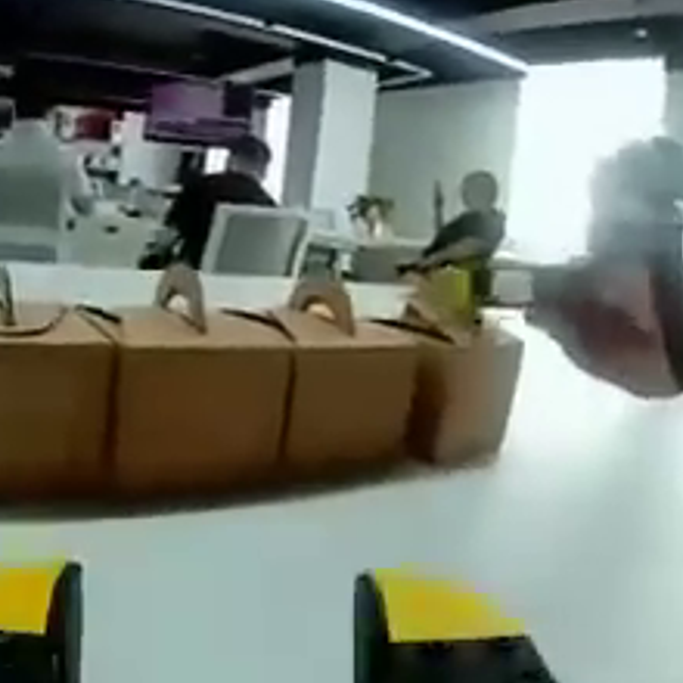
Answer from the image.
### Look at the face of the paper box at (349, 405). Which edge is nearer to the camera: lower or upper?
Upper.

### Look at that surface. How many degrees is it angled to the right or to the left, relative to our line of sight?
42 degrees right.

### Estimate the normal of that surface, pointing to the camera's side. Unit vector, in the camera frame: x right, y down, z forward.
(0.62, 0.27, -0.74)

